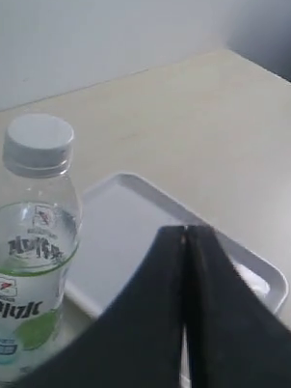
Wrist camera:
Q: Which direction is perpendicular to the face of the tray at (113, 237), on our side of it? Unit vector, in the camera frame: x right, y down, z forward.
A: [0.19, -0.74, -0.65]
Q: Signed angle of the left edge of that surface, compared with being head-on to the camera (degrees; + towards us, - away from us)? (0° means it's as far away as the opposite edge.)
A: 11
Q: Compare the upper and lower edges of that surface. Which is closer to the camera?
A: Lower
